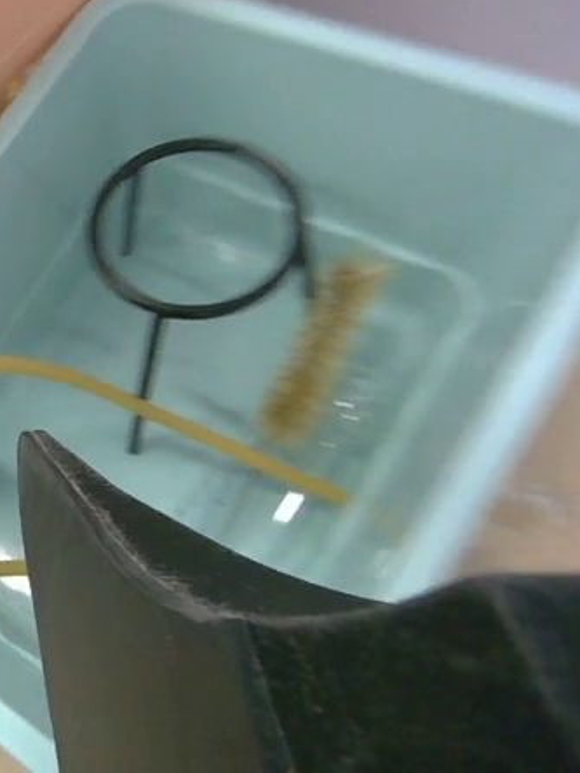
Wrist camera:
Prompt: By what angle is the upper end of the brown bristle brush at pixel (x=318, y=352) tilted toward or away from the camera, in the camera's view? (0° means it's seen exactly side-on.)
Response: Away by 6°

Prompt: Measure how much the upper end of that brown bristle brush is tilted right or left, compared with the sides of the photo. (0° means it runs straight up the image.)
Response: Right by 24°

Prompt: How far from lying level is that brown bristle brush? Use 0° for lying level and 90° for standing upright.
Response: 17°

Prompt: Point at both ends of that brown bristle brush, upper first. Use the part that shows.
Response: (x=361, y=257) and (x=277, y=442)

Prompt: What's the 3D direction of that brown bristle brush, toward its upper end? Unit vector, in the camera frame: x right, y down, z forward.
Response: [0.38, -0.92, 0.06]

